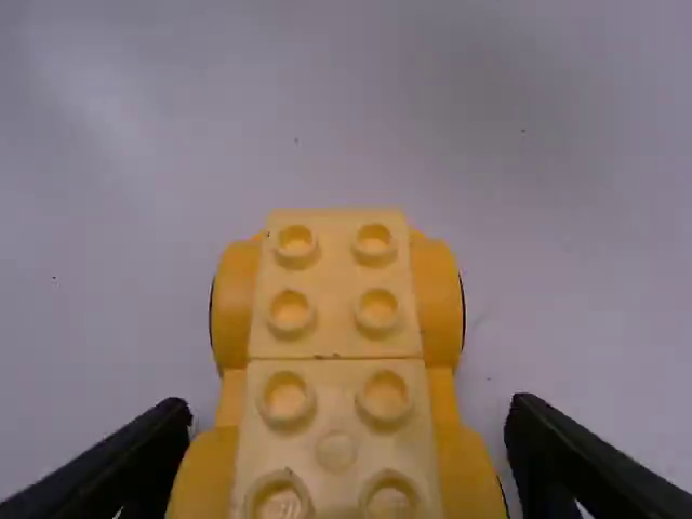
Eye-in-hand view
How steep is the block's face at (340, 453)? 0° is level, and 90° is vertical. 8°.
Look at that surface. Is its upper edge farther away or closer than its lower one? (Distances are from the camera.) Farther away.
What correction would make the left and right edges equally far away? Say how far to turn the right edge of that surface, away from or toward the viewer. Turn it away from the viewer by 1°.
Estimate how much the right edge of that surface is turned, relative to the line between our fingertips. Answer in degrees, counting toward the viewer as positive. 0
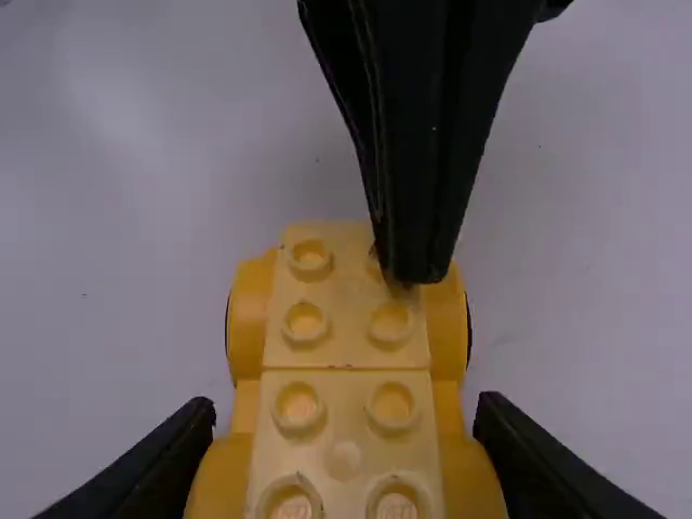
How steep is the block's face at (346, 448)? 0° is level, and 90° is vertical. 4°.
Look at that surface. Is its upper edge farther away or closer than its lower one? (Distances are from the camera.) Farther away.
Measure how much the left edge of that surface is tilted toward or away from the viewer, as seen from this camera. 0°.
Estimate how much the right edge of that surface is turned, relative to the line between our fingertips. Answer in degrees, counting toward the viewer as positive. -1
